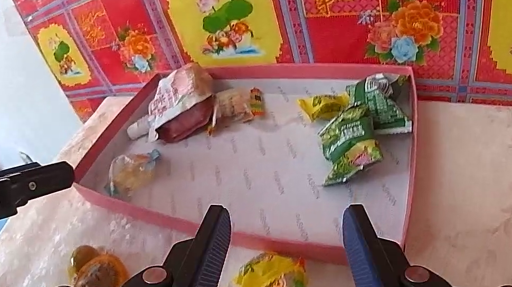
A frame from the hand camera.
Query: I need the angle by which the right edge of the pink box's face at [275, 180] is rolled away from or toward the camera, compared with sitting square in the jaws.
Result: 12° toward
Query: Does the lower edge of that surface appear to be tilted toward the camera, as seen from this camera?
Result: Yes
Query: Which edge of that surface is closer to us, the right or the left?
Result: Right
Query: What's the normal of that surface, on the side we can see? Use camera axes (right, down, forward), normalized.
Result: (-0.27, -0.69, -0.67)
